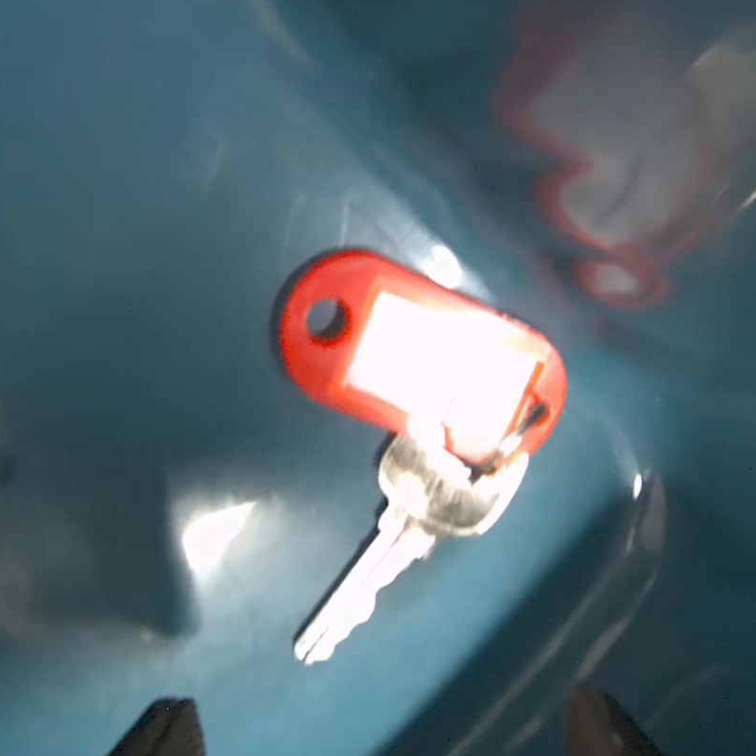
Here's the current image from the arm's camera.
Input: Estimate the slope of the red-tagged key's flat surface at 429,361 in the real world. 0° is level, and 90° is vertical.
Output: 0 degrees
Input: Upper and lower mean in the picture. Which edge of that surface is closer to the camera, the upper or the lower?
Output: upper
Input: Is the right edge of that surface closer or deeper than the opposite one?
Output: deeper
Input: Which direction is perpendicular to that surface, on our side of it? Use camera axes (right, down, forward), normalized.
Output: x=0.26, y=0.40, z=-0.88
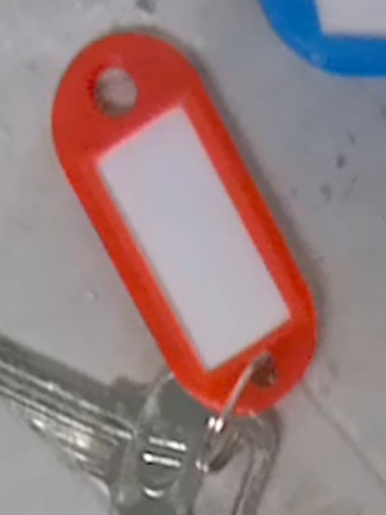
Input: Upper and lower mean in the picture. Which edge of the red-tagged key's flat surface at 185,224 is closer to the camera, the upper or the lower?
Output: lower
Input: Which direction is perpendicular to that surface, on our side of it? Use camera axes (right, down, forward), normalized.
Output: x=-0.14, y=-0.29, z=-0.95
